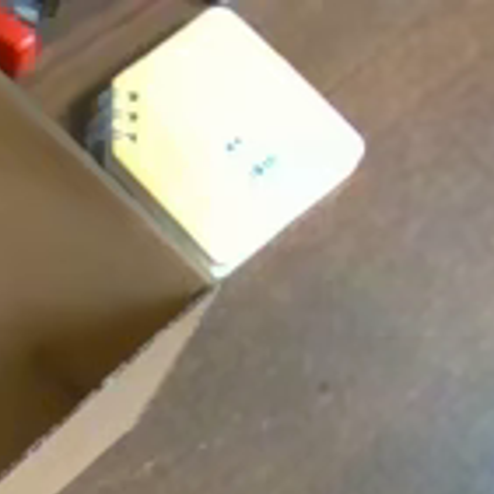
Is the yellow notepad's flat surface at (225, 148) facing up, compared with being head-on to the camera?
Yes.
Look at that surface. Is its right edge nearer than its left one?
No.
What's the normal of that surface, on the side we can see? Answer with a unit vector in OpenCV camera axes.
x=0.35, y=-0.46, z=-0.82
